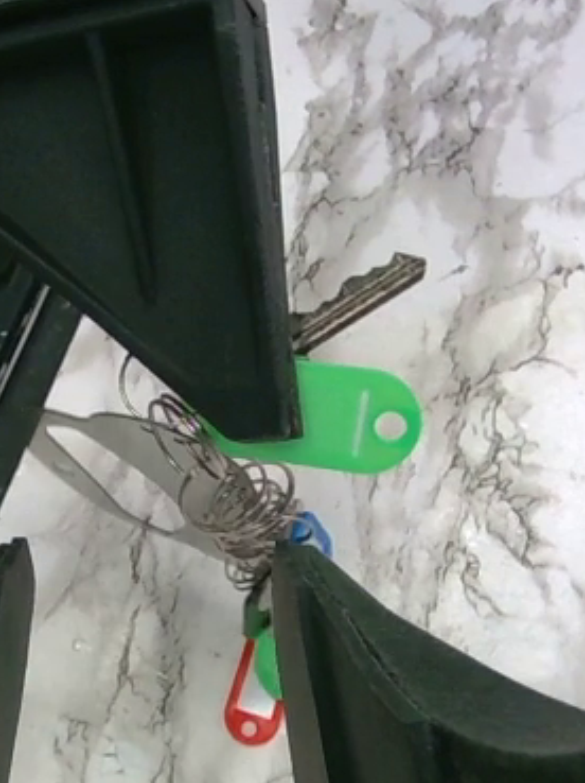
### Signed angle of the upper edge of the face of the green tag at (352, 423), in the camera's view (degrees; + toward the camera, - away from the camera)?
16

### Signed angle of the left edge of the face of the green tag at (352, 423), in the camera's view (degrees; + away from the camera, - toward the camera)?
-4

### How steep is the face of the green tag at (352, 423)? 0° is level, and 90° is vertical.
40°

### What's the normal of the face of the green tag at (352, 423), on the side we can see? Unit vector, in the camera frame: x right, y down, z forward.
(-0.01, 0.23, -0.97)

